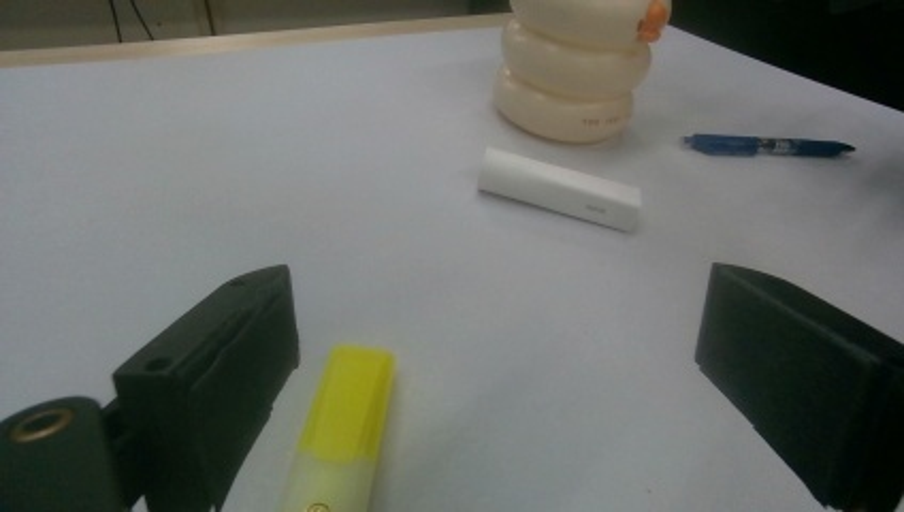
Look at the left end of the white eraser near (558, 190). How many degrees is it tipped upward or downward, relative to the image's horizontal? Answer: 16 degrees upward.
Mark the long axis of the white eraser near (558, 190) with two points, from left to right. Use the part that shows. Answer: (481, 168) and (639, 214)
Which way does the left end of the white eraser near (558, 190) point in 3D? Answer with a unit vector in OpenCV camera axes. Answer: (-0.95, -0.30, 0.11)
